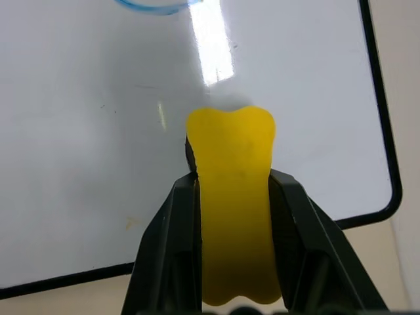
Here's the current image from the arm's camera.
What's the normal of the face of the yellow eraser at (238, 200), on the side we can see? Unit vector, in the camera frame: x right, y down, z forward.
x=0.00, y=-0.22, z=-0.98
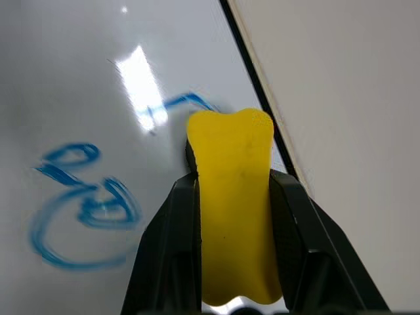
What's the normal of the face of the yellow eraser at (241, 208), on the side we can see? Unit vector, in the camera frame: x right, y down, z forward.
x=0.06, y=-0.30, z=-0.95
